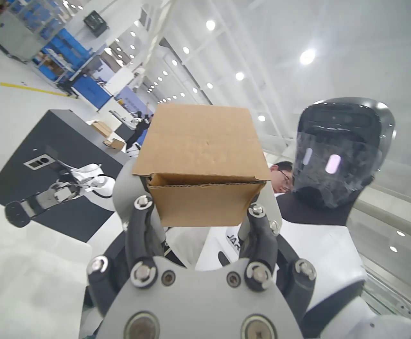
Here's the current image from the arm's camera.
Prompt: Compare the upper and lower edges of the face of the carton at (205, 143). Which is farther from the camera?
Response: The upper edge.

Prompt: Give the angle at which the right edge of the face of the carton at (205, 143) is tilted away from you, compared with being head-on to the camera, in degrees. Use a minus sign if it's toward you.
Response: 6

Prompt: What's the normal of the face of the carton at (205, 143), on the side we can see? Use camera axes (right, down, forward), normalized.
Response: x=0.08, y=-0.58, z=-0.81

